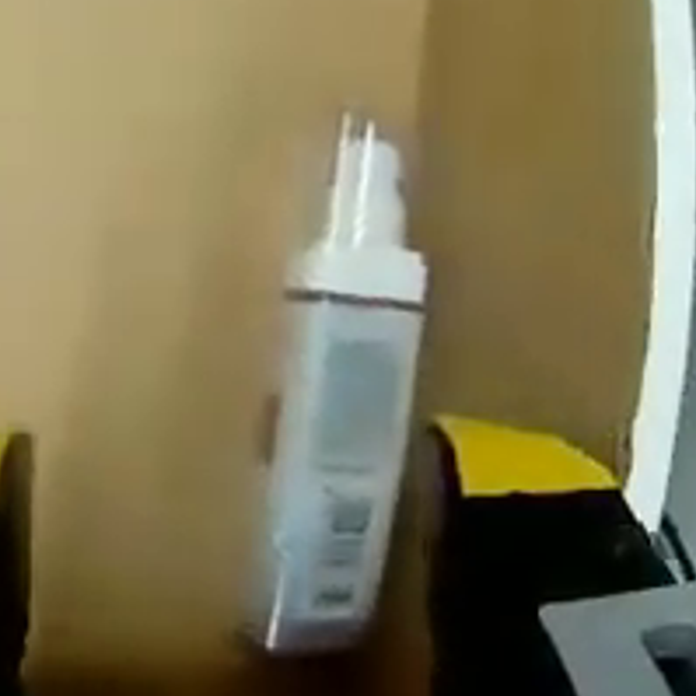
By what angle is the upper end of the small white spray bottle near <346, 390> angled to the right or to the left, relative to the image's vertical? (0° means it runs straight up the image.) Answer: 7 degrees to the right
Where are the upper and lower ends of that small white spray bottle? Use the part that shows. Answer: <373, 118> and <306, 657>
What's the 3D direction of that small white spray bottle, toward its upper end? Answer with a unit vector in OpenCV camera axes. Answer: [0.10, -0.99, 0.03]
